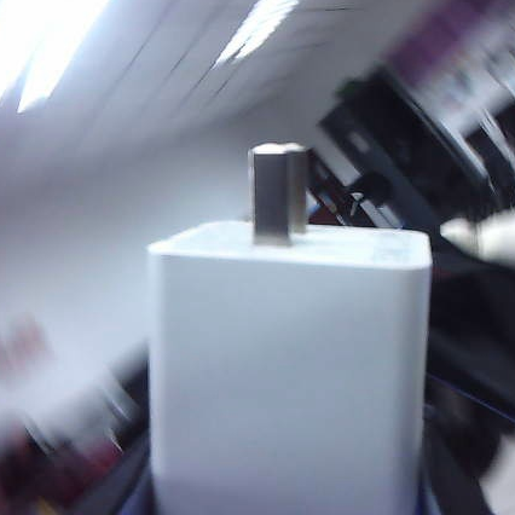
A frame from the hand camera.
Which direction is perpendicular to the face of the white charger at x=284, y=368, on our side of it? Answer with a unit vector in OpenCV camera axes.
x=-0.25, y=0.20, z=-0.95
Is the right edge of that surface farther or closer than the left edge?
closer
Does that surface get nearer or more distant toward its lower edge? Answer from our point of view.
more distant
